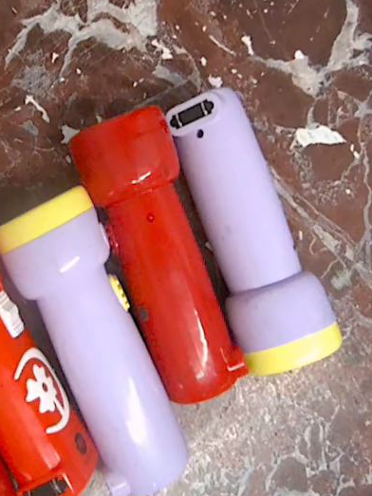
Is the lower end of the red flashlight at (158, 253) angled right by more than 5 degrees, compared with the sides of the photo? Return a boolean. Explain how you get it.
Ends: lower (209, 399); upper (111, 119)
Result: true
